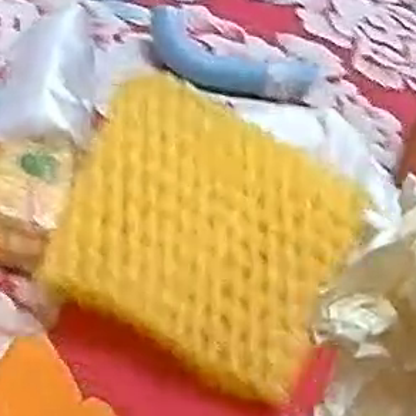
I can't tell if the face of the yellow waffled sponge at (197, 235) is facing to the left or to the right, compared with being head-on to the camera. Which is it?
right
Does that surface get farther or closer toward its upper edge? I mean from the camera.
farther
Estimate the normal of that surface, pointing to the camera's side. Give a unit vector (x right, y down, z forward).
(0.37, -0.38, -0.85)
